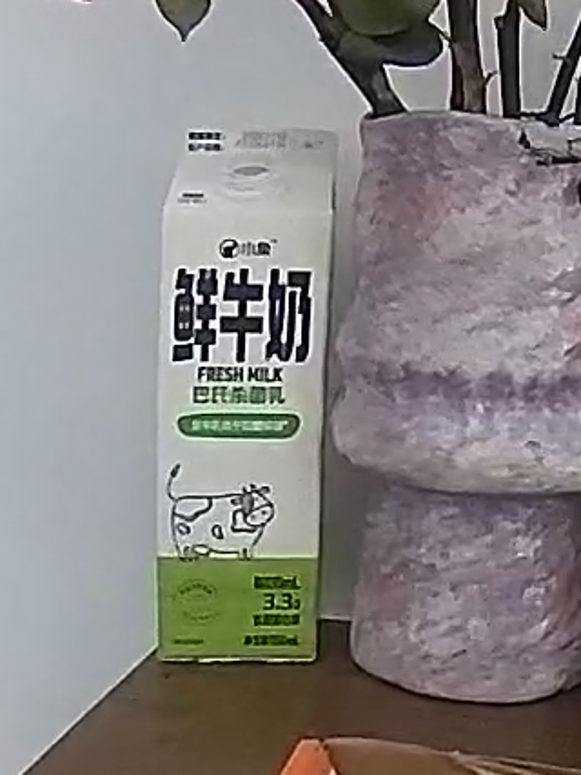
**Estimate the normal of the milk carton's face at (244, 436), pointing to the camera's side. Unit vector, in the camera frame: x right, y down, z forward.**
[-0.06, 0.14, -0.99]

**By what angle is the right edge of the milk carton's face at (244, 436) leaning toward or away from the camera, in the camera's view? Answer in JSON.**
{"direction": "toward", "degrees": 5}

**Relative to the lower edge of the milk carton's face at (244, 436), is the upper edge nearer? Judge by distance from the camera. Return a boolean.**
True

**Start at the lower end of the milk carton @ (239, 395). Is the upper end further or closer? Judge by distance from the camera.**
Closer

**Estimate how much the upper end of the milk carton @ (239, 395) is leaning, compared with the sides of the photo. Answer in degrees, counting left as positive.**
-2

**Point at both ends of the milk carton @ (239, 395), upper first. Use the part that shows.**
(252, 128) and (237, 663)

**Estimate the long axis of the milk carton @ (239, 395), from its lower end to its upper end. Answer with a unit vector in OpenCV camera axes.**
[0.02, -0.99, -0.14]

